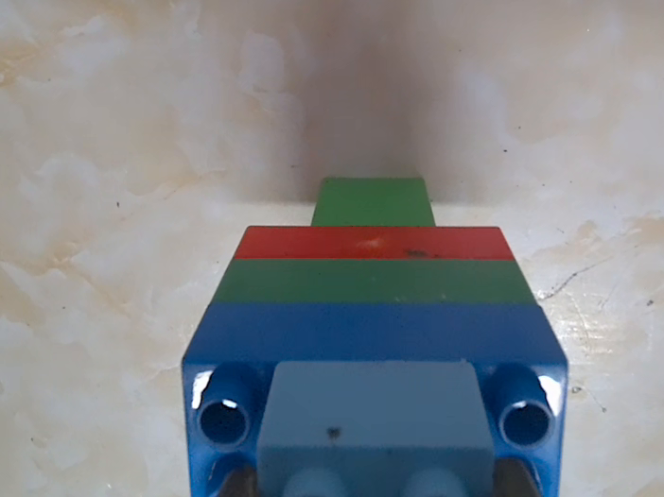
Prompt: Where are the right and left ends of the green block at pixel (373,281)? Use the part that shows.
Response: (533,283) and (215,280)

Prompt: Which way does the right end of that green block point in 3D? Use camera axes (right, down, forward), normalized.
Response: x=0.99, y=0.01, z=-0.11

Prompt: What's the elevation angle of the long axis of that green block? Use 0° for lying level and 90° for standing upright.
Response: 3 deg.

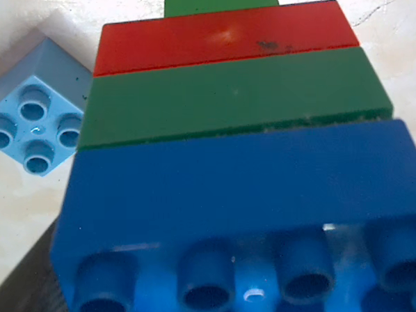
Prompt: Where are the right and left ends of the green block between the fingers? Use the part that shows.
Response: (387,77) and (78,119)

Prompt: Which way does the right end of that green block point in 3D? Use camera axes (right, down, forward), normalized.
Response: x=0.99, y=-0.12, z=0.04

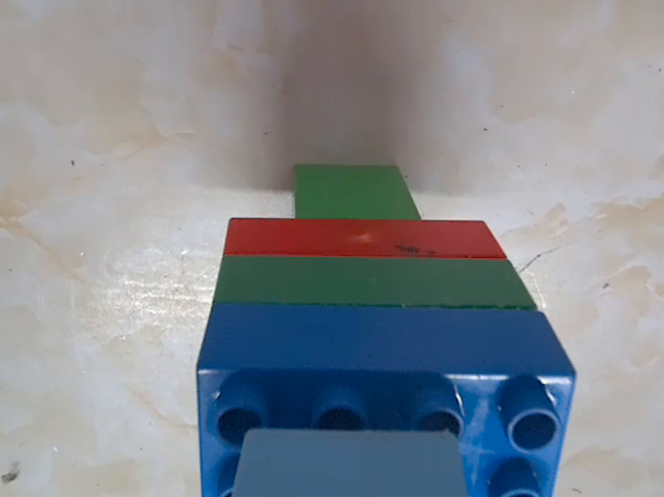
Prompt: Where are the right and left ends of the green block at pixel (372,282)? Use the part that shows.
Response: (534,284) and (215,280)

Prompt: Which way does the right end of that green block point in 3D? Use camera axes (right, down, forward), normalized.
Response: x=1.00, y=0.01, z=0.04

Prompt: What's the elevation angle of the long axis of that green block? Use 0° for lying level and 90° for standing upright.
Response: 3 deg.

